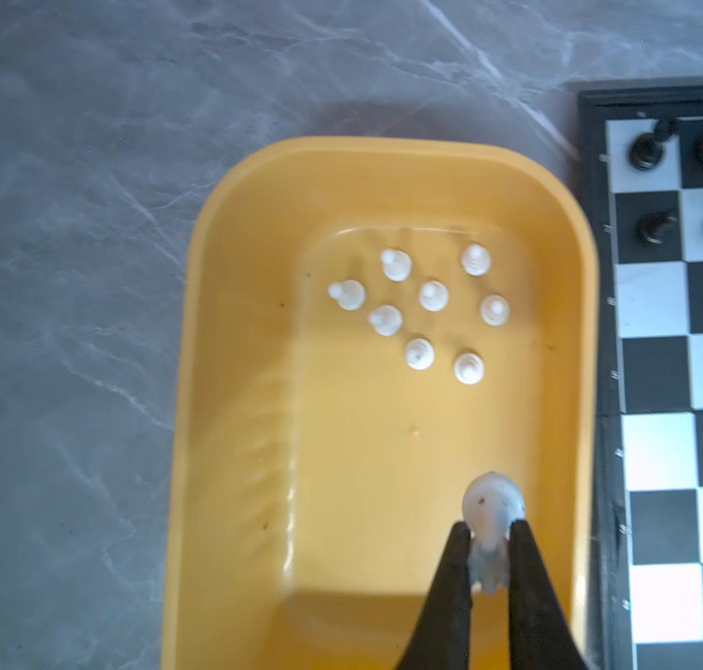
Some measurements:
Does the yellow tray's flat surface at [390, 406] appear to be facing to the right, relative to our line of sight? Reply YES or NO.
NO
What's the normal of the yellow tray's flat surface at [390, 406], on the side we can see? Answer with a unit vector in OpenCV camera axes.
x=-0.35, y=-0.01, z=-0.94
